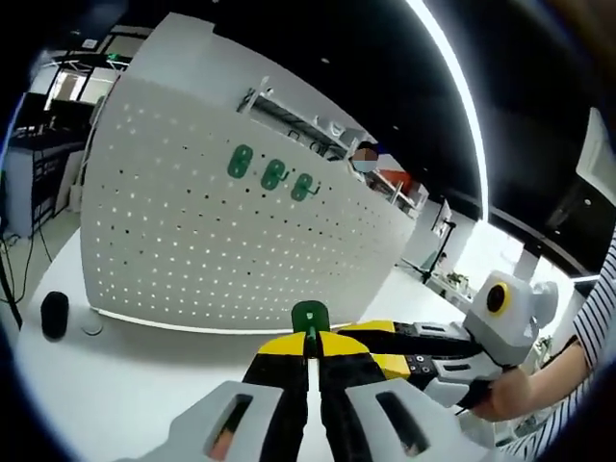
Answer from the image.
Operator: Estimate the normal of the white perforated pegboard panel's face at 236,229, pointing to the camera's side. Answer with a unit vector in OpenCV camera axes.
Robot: [0.48, 0.40, -0.78]
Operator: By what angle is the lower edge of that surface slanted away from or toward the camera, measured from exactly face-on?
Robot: 24° away from the camera
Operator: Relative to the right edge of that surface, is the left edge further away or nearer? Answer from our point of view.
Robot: nearer
